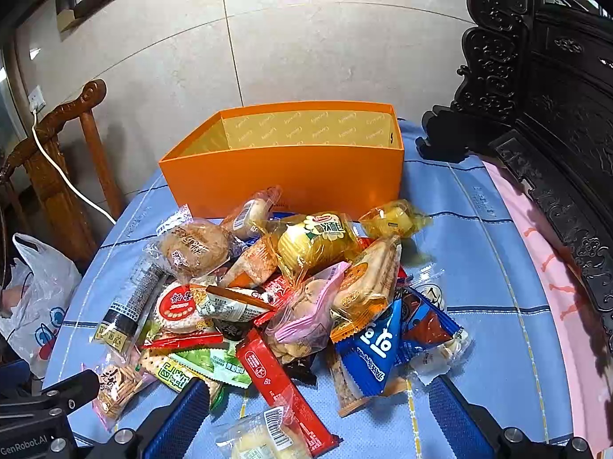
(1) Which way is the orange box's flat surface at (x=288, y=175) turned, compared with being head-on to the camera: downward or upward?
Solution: Downward
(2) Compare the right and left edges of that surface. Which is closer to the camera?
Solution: The right edge
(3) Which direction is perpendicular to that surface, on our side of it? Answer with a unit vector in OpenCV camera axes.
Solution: [-0.18, 0.68, -0.71]
